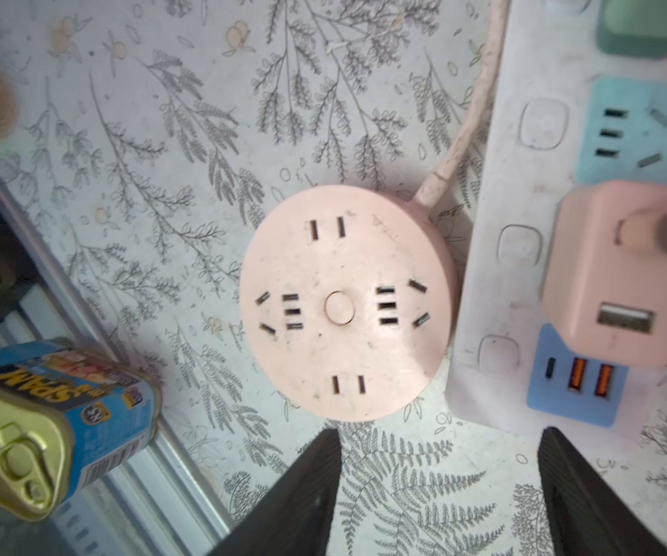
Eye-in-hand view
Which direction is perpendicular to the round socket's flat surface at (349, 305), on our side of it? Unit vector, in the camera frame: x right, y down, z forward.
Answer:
x=-0.48, y=0.15, z=-0.86
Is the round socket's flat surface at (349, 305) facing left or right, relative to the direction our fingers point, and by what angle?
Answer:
11° left.
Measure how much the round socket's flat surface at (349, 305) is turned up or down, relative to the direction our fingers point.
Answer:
19° up.
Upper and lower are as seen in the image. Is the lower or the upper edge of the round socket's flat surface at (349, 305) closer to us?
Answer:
Upper.
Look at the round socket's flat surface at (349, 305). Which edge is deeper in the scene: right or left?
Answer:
Left.
